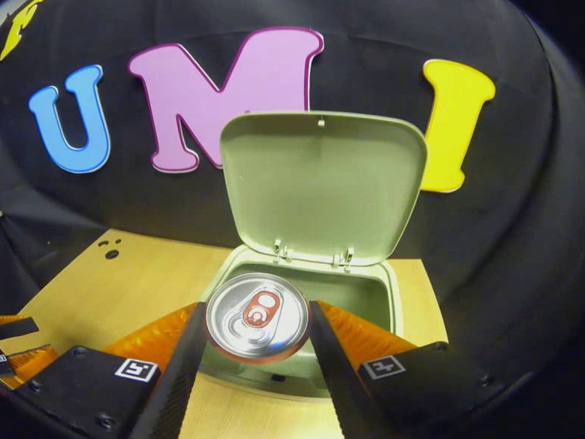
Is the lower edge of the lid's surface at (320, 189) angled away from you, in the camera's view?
yes

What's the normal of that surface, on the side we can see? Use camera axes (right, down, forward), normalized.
[-0.20, 0.63, -0.75]

